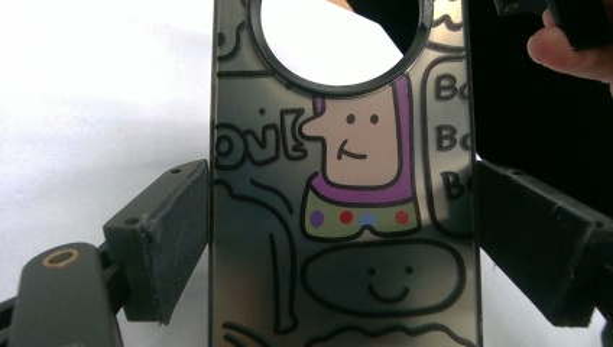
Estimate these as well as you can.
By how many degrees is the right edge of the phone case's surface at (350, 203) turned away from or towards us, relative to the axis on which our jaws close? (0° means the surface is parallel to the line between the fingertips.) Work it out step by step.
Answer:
Normal (right, down, forward): (-0.03, -0.04, -1.00)
Line between the fingertips: (1.00, 0.00, 0.00)
Result: 2° towards
